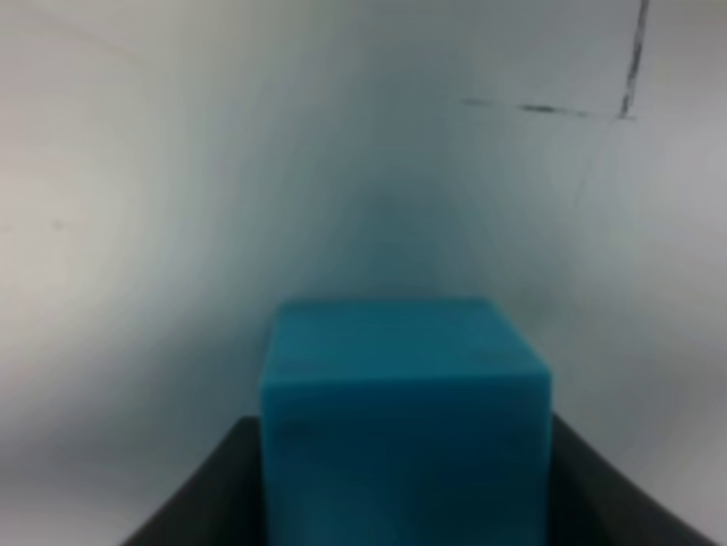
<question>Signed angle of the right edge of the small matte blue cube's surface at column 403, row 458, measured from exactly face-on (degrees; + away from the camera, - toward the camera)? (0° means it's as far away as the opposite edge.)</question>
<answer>6</answer>
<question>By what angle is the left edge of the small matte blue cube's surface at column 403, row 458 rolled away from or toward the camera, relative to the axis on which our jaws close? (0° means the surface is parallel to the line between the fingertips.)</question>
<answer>1° toward.</answer>
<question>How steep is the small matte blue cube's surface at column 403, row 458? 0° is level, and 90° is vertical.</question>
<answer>10°.</answer>
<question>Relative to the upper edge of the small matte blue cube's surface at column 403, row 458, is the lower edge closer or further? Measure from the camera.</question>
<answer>Further.</answer>
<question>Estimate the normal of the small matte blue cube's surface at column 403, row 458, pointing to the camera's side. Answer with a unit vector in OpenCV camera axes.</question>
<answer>(0.05, 0.17, -0.98)</answer>
